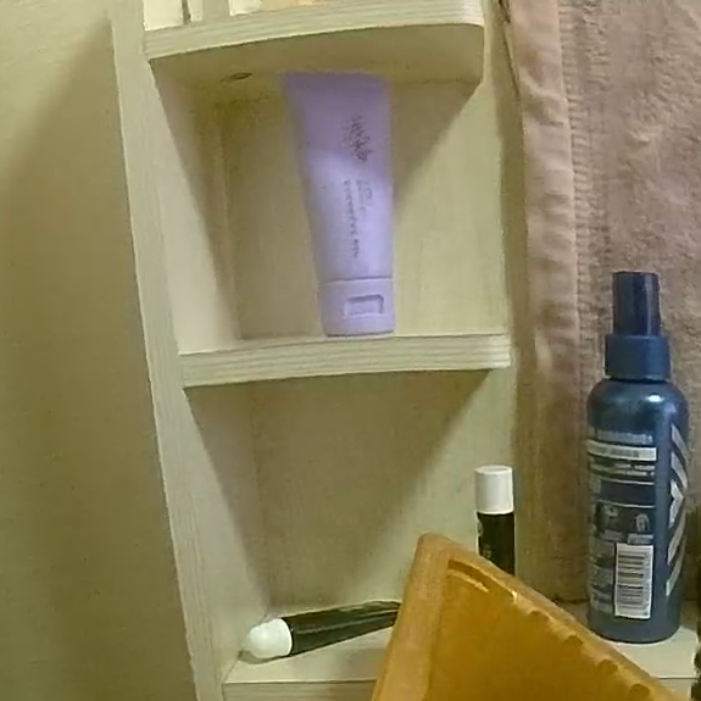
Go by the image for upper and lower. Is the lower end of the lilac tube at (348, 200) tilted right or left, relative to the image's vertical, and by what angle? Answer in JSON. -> {"direction": "right", "degrees": 5}
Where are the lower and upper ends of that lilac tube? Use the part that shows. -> (361, 334) and (335, 69)
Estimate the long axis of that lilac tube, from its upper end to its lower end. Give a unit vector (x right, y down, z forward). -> x=0.08, y=1.00, z=0.00
